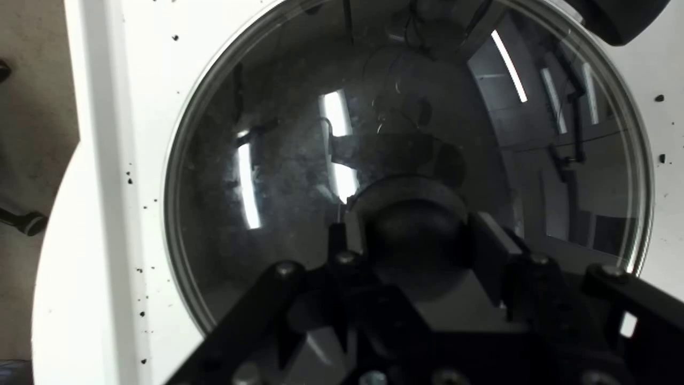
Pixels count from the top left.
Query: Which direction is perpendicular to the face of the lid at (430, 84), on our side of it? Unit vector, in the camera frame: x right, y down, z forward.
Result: [-0.02, 0.10, -0.99]
